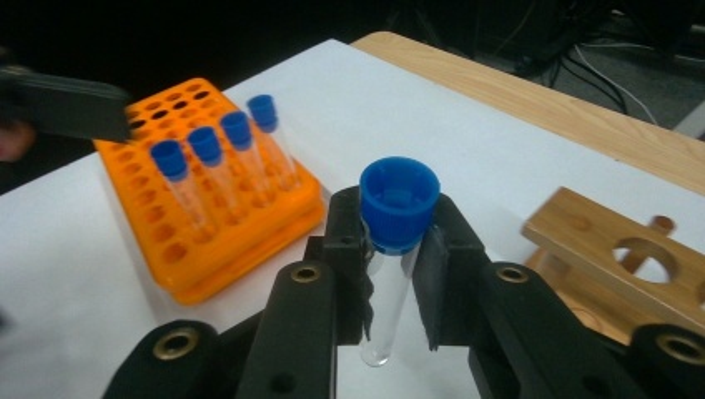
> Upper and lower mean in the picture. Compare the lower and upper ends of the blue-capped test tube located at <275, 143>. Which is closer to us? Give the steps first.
Ends: upper <258, 96>; lower <291, 189>
Axis, lower to upper (right, down, forward): [-0.11, -0.64, -0.76]
Result: The upper end.
